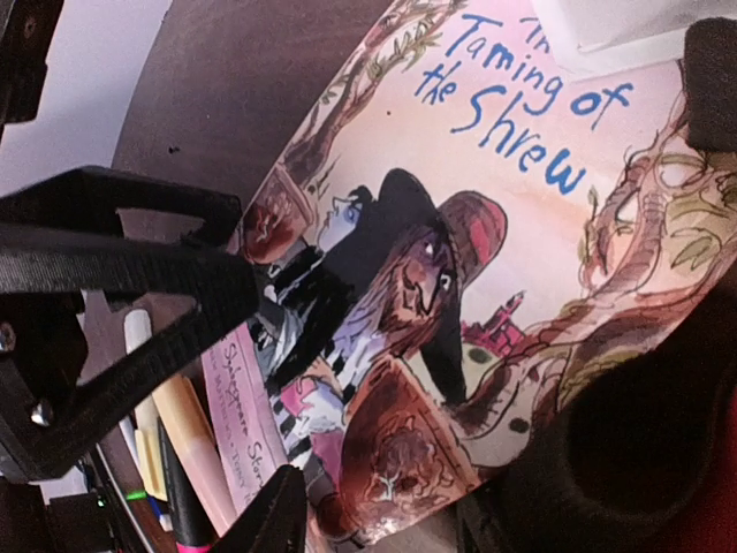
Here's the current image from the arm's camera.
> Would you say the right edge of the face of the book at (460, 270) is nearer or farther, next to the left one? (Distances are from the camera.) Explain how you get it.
Normal (right, down, forward): (-0.66, -0.21, -0.72)
Result: nearer
